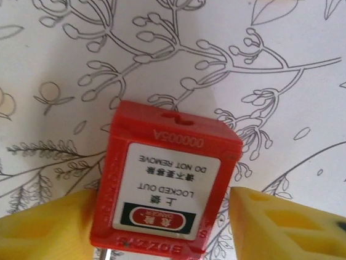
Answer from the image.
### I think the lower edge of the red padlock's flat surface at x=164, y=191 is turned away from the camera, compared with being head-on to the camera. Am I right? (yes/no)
yes

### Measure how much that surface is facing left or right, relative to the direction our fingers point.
1 deg right

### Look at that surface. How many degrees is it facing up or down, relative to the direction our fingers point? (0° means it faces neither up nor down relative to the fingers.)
8 deg up

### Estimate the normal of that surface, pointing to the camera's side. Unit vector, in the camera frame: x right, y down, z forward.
x=0.08, y=0.37, z=-0.93

